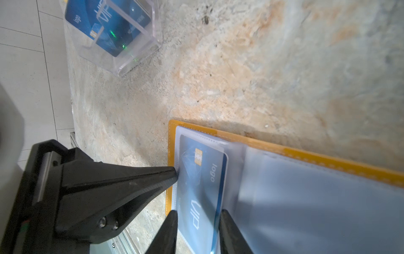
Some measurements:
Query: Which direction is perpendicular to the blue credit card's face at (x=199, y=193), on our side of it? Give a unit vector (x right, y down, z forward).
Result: x=-0.68, y=0.01, z=-0.74
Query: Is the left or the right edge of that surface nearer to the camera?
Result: right
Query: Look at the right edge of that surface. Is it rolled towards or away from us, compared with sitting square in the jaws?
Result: towards
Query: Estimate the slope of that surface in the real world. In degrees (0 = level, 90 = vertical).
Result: 6°
